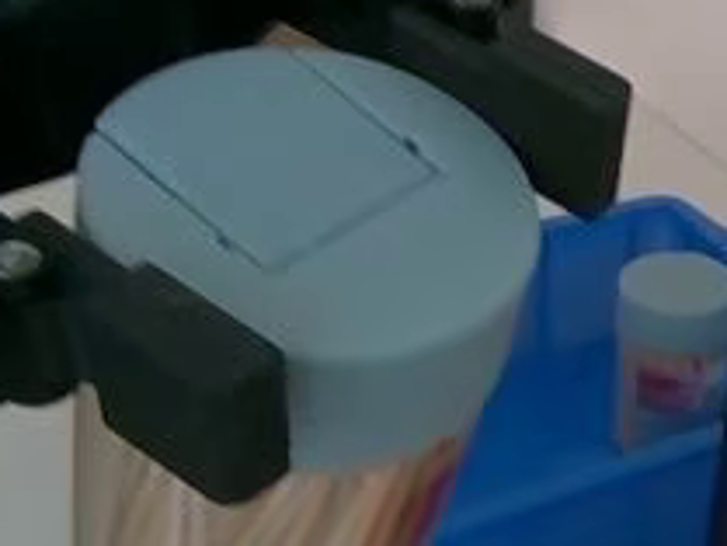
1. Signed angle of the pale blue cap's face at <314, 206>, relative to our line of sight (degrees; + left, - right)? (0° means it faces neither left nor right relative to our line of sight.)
-9
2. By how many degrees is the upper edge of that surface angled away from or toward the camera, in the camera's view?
44 degrees away
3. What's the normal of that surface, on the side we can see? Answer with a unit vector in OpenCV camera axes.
x=0.13, y=-0.66, z=-0.74
